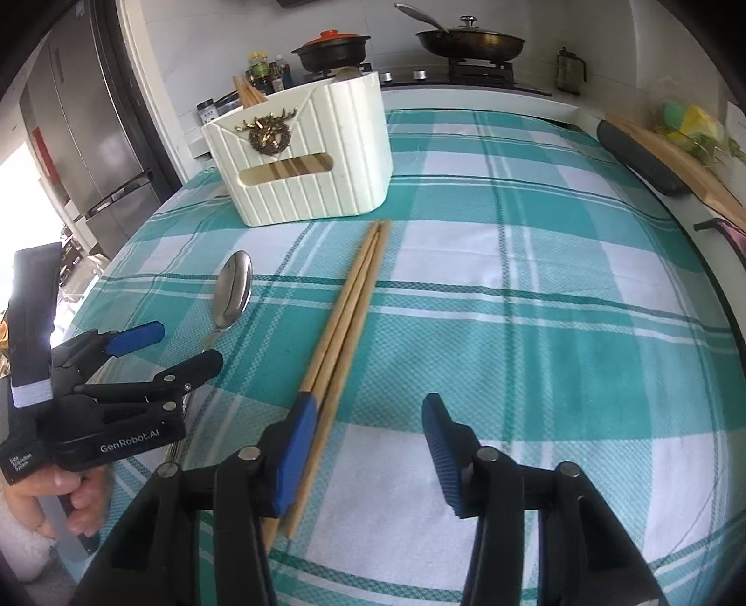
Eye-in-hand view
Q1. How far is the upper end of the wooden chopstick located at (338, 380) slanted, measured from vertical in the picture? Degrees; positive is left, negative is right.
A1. -17

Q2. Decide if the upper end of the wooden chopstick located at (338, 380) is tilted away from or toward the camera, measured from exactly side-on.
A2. Away.

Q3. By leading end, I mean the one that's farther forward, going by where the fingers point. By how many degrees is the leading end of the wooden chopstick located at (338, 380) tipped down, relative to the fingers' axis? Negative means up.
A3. -41

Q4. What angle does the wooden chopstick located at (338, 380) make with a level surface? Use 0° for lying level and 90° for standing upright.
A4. 0°.

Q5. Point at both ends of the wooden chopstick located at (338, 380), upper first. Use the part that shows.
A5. (389, 221) and (290, 538)

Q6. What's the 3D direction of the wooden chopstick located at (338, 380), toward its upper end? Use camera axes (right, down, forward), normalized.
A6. [0.23, -0.76, 0.61]

